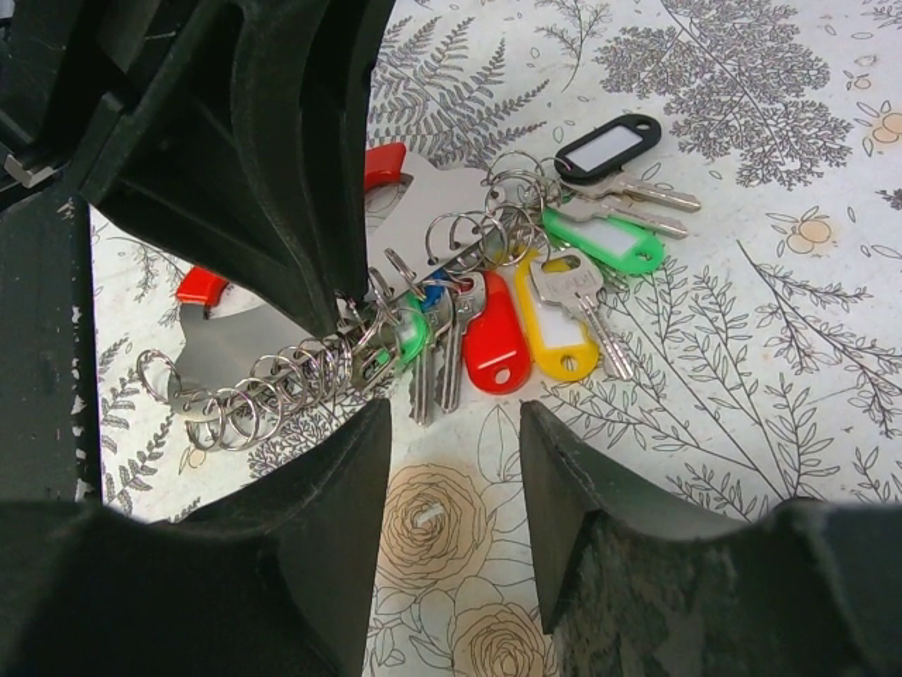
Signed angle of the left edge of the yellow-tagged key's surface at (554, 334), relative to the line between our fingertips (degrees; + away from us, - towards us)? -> -2
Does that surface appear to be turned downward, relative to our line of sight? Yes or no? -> No
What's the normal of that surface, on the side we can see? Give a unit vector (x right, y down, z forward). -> (0.02, -0.51, -0.86)
